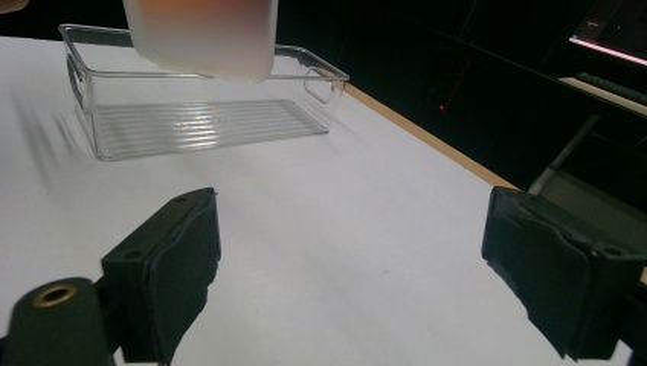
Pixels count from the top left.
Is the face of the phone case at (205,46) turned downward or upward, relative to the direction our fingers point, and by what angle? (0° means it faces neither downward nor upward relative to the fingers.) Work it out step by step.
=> Normal (right, down, forward): (-0.14, 0.63, -0.76)
Fingers: (-0.01, -0.31, 0.95)
Result: 22 deg down
